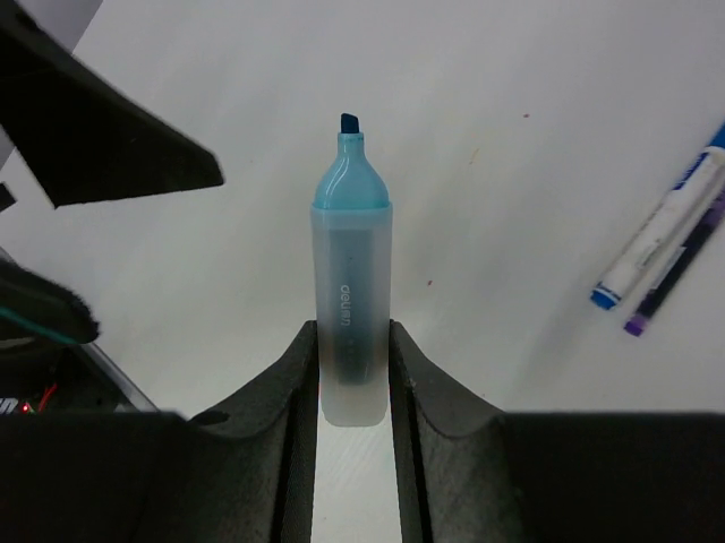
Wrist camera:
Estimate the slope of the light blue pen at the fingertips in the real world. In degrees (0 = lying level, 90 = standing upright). 31°
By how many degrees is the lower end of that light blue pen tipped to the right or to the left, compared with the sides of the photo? 1° right
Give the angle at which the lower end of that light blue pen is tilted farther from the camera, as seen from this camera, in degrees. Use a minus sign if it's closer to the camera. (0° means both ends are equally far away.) 22
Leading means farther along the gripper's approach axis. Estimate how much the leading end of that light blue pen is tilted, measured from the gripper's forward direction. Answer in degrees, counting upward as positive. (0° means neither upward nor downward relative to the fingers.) 60
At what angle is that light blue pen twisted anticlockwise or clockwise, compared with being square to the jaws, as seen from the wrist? 1° anticlockwise
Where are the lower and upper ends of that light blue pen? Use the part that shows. [356, 426] and [349, 114]
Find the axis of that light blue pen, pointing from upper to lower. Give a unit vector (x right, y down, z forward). x=0.01, y=0.94, z=0.33
